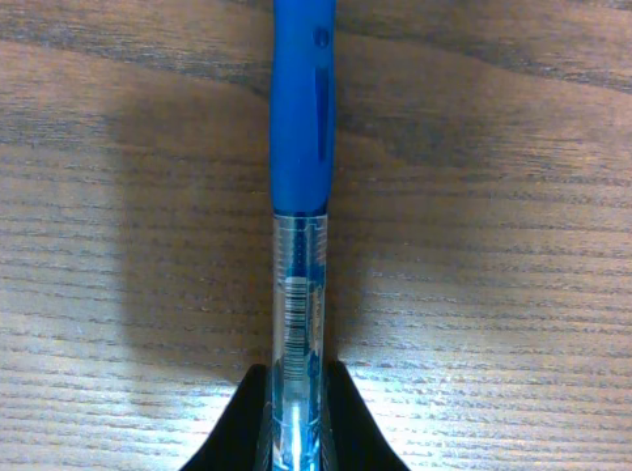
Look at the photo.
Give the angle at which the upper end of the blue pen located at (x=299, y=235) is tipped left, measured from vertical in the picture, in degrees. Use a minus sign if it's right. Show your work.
Ends: upper (x=306, y=0); lower (x=292, y=470)
Result: -2
